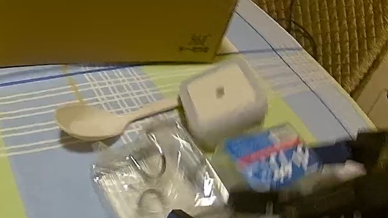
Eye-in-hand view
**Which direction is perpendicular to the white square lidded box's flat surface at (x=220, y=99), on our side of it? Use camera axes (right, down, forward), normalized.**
[-0.29, -0.60, -0.75]

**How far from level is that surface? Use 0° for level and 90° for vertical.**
40°

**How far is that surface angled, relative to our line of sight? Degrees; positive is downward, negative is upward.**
-39

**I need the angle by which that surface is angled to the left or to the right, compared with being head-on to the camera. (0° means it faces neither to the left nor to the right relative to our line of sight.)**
17° left

